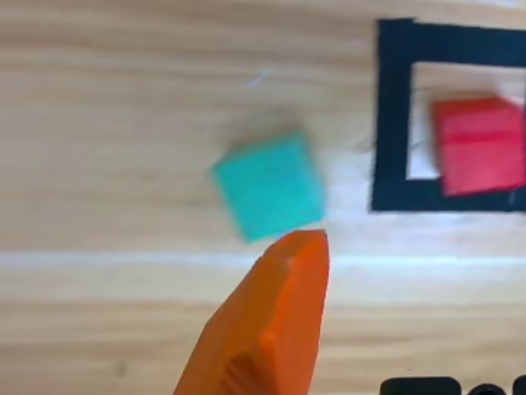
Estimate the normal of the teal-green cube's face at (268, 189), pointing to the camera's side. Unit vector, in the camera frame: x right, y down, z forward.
x=-0.14, y=0.27, z=-0.95

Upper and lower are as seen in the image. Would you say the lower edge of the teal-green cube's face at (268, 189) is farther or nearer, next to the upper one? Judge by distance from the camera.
farther

